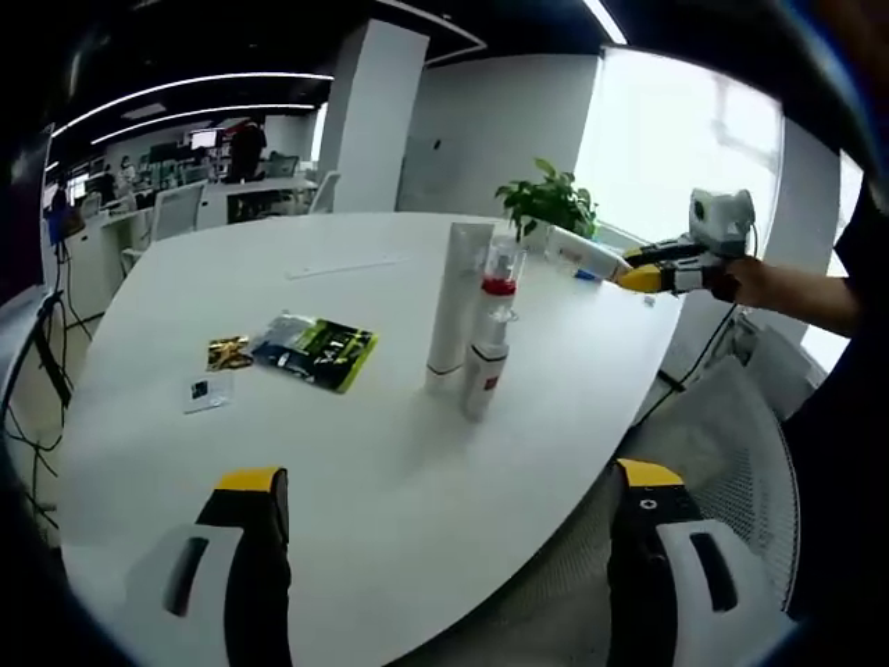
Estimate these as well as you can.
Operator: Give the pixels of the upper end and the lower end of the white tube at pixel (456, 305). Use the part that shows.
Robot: (475, 220) and (438, 391)
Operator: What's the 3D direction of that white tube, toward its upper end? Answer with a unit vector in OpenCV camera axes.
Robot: x=0.17, y=-0.84, z=-0.51
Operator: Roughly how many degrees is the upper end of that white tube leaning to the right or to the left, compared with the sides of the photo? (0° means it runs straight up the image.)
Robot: right by 12°
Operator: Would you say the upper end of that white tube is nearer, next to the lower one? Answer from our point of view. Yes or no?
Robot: yes
